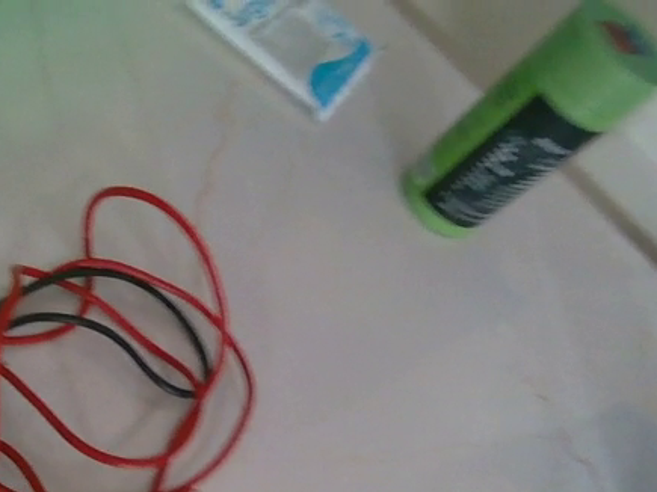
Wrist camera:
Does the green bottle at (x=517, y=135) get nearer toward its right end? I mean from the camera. yes
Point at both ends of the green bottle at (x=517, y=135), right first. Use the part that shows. (x=642, y=26) and (x=421, y=221)
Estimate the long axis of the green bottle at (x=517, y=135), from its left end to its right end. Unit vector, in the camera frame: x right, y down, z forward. (0.52, -0.55, -0.65)
